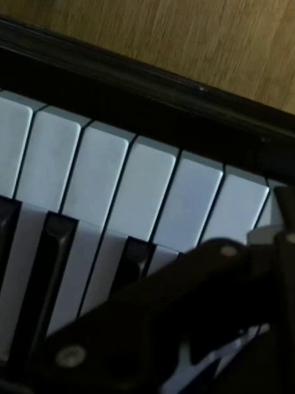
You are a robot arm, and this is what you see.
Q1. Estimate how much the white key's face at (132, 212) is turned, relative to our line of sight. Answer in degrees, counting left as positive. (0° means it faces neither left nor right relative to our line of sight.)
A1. 10

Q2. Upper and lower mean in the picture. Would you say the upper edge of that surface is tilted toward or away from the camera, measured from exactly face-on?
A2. toward the camera

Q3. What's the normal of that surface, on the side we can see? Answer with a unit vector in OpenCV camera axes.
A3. x=-0.14, y=0.35, z=-0.93

